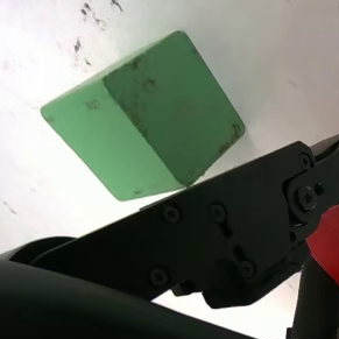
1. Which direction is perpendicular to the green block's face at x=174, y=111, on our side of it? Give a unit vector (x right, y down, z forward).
[0.57, -0.19, -0.80]
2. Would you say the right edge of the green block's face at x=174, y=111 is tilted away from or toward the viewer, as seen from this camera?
Away
